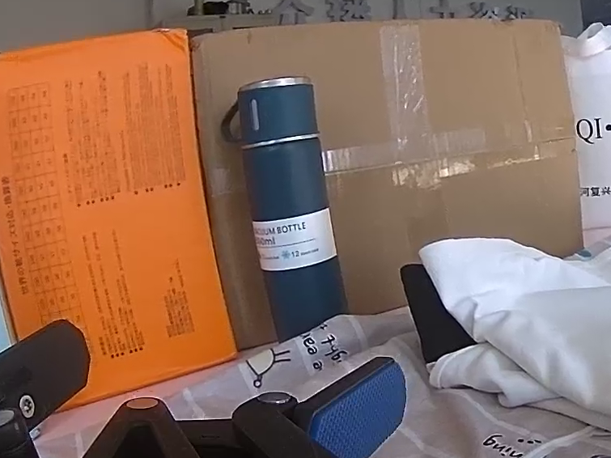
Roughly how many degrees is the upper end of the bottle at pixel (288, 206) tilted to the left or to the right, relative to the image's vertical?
11° left.
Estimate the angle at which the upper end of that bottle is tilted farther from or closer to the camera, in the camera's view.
4° closer.
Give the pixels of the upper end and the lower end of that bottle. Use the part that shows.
(268, 79) and (318, 331)
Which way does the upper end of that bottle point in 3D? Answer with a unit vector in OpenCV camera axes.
x=-0.21, y=-0.97, z=-0.10
